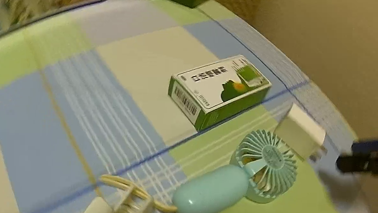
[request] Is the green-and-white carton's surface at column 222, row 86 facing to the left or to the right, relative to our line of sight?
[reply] Right
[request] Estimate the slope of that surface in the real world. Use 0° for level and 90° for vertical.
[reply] 1 degree
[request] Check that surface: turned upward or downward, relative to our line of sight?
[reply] Up
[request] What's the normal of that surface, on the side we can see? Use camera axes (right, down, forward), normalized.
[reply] x=0.25, y=-0.63, z=-0.74
